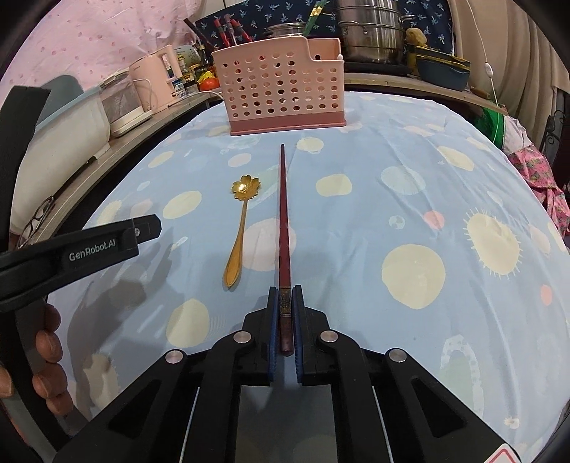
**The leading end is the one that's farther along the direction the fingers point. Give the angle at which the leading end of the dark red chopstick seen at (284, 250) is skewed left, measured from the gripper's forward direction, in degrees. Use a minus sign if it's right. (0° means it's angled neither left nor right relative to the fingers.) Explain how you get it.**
Ends: upper (282, 144); lower (286, 356)
Axis, lower to upper (right, down, forward): x=-0.02, y=-0.71, z=0.71
Fingers: x=0.00, y=-0.22, z=0.98
Result: 2

